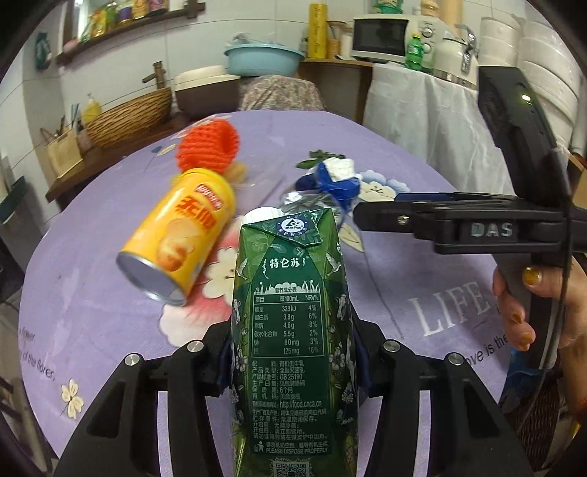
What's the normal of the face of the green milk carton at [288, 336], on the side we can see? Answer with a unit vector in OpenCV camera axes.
x=-0.08, y=-0.55, z=-0.83
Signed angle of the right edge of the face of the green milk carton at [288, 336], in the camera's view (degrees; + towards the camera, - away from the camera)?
6
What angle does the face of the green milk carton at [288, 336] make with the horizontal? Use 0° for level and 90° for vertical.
13°.
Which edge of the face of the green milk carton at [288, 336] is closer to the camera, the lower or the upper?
The lower edge.
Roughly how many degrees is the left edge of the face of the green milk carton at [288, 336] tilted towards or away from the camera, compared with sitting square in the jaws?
5° away from the camera.
